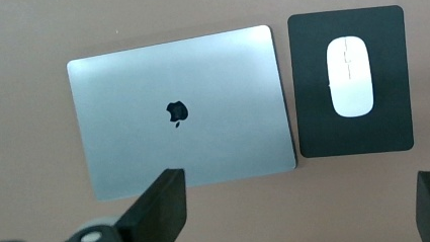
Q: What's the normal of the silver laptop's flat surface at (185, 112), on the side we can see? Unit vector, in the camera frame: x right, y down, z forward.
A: (-0.29, 0.28, -0.92)
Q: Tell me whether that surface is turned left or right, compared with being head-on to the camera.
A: Left.
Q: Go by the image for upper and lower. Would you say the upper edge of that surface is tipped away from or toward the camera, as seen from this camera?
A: Toward the camera.
